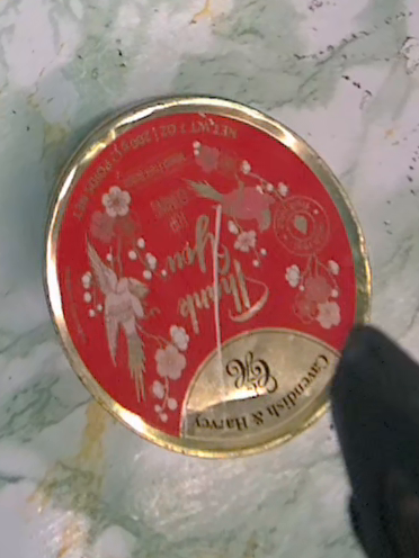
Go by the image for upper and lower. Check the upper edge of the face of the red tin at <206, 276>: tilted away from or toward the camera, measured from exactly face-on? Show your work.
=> Normal (right, down, forward): [0.21, 0.21, -0.96]
Result: Toward the camera.
